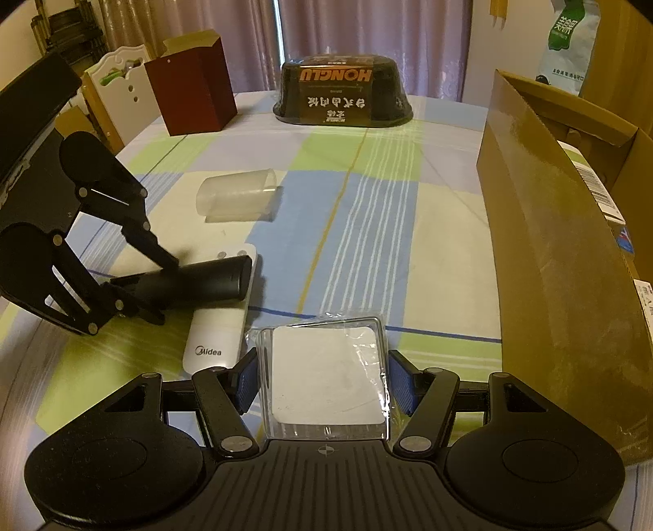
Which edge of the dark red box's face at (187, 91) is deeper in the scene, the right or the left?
The left edge.
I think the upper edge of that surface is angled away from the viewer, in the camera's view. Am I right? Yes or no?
No.
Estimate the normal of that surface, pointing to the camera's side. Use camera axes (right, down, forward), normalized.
(-0.16, 0.80, -0.57)
